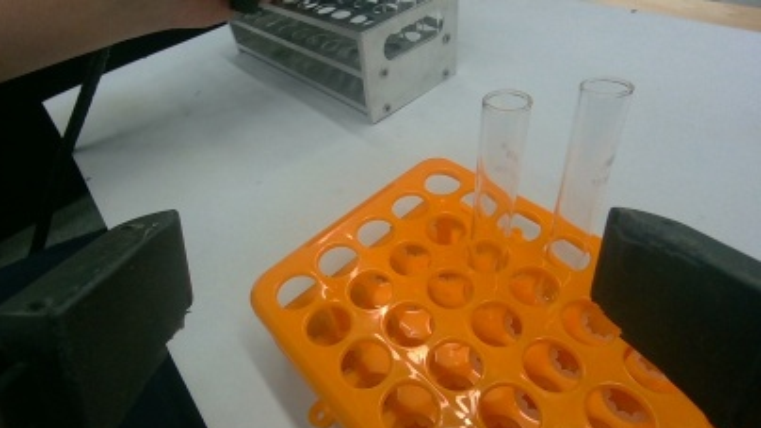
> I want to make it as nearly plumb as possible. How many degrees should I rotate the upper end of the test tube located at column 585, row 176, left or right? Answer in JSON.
{"turn": "right", "degrees": 2}
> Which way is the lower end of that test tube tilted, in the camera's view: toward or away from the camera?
away
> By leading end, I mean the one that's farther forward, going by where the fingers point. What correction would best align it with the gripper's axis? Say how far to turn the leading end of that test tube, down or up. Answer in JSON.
{"turn": "up", "degrees": 63}
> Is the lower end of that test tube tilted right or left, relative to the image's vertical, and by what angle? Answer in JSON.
{"direction": "left", "degrees": 14}
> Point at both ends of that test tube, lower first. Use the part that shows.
column 562, row 266 and column 609, row 78
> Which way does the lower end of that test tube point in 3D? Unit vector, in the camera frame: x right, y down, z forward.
x=0.14, y=0.72, z=0.68
